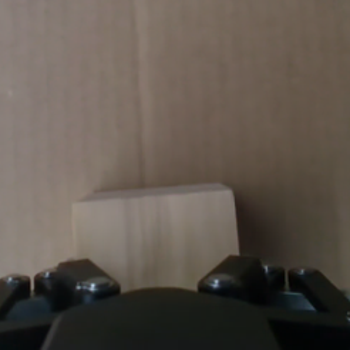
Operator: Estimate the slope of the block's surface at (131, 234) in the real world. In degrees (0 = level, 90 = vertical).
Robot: 19 deg
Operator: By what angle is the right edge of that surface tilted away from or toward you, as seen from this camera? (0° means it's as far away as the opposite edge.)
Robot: Away by 4 deg
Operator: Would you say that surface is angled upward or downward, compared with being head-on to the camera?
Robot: Up
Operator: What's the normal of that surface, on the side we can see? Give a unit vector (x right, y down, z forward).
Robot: [0.14, -0.27, -0.95]
